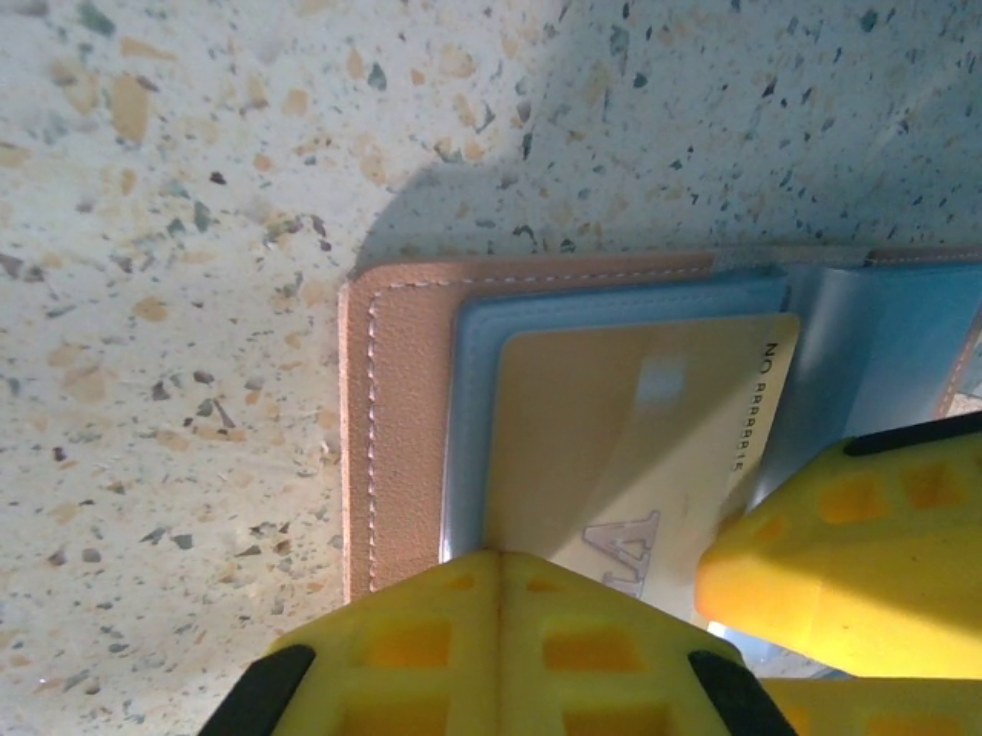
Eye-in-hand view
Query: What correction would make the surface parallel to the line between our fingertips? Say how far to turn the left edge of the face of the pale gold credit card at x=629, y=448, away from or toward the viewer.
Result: Turn it away from the viewer by 23 degrees
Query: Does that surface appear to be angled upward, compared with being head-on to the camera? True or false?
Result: False
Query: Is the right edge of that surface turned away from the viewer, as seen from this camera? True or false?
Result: True
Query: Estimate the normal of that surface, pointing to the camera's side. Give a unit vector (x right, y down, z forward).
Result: [0.37, 0.38, -0.85]
